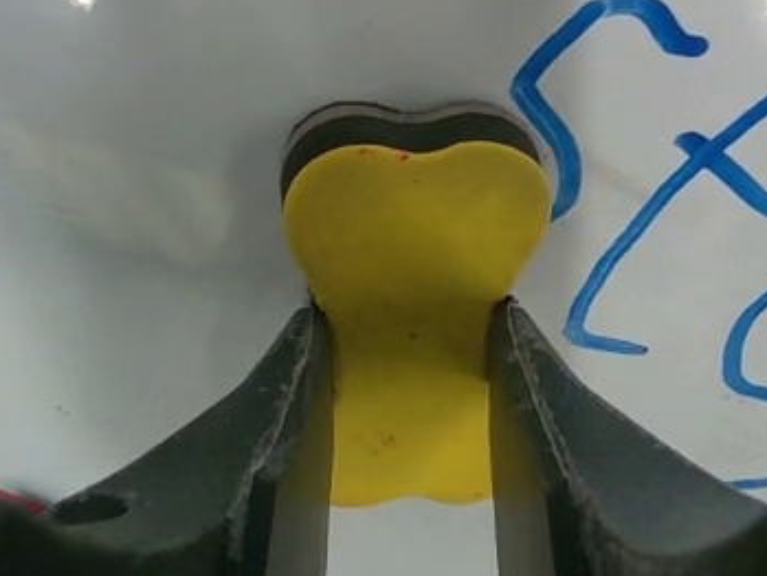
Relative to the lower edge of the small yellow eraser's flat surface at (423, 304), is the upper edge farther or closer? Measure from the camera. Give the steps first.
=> Normal (right, down, forward): x=0.05, y=0.50, z=-0.86
Result: Closer
